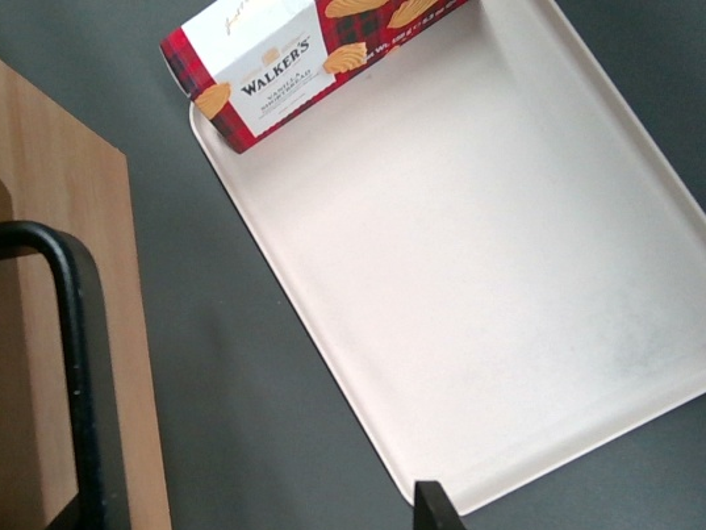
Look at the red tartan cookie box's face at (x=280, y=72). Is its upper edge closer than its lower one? yes
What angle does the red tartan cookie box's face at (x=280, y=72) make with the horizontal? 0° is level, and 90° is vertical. 87 deg
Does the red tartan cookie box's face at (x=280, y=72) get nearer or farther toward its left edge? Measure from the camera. nearer
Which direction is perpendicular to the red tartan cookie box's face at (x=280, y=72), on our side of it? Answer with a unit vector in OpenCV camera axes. x=0.55, y=0.81, z=-0.19
